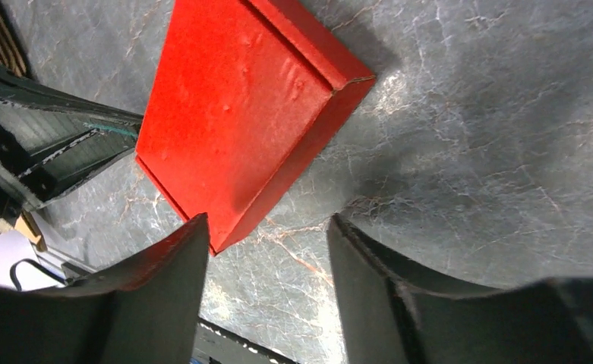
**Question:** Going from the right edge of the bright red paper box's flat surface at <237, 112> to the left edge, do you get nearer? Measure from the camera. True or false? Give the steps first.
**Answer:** Normal (right, down, forward): (-0.56, 0.34, -0.76)
Result: false

